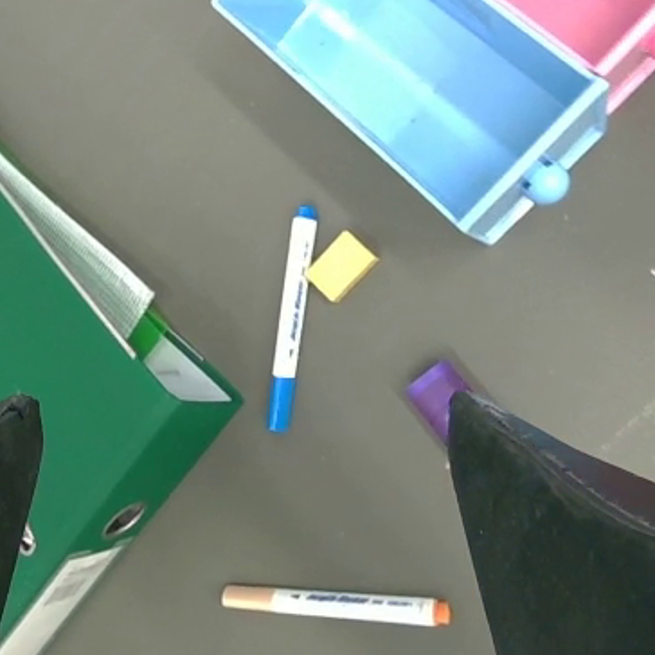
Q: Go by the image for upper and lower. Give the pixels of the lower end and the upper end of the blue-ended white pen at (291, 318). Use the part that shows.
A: (276, 431) and (307, 205)
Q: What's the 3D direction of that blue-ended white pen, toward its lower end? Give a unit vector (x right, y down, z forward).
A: (-0.14, 0.99, 0.00)
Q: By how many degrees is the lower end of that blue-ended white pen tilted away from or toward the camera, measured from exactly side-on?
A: 0 degrees
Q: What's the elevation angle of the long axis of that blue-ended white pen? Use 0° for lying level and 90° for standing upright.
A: 1 degree
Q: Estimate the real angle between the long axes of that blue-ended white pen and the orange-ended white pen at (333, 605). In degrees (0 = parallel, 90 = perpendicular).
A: 77 degrees
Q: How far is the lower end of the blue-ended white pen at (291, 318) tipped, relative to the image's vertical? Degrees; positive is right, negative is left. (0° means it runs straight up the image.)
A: -8
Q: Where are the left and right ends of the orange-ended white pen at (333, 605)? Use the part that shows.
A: (222, 596) and (450, 614)
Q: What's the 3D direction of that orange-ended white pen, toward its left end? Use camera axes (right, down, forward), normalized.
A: (-0.95, 0.09, 0.30)
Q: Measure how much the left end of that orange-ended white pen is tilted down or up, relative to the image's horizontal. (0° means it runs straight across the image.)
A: 4 degrees up
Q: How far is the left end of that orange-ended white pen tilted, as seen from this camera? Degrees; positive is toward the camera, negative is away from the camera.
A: -18
